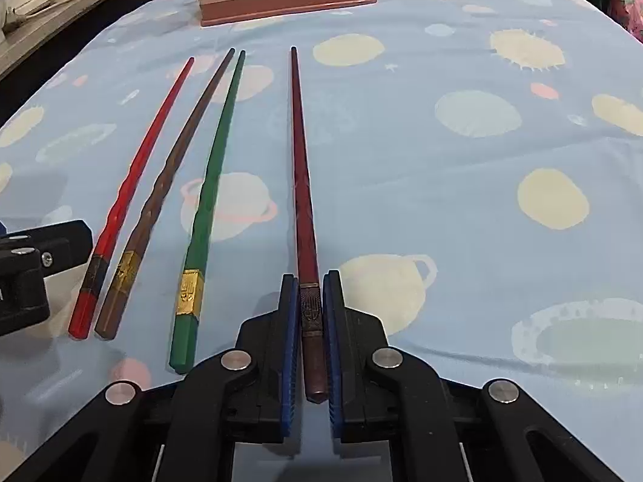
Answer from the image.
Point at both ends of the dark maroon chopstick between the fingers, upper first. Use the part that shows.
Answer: (292,46) and (317,403)
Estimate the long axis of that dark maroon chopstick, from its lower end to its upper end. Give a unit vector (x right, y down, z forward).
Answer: x=-0.08, y=-0.76, z=0.65
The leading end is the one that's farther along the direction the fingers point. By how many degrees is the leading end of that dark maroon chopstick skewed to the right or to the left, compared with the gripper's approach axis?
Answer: to the left by 4°
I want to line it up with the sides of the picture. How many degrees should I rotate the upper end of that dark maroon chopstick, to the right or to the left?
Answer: turn it to the right by 4°
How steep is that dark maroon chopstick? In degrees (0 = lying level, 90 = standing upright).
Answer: 3°
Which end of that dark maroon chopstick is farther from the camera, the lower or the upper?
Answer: the upper end
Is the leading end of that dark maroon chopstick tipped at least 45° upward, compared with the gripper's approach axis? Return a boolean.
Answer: false
